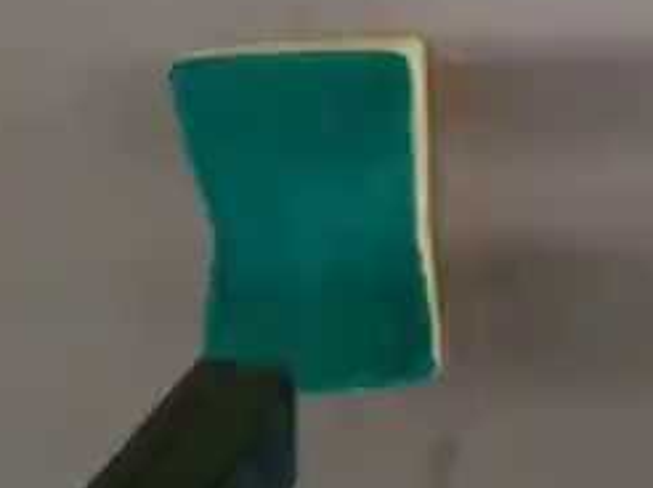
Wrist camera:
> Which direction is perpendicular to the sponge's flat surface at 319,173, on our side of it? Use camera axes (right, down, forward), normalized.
x=-0.22, y=0.34, z=-0.91
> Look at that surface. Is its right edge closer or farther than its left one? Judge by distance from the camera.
closer
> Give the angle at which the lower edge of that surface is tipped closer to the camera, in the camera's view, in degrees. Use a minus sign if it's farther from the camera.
-16
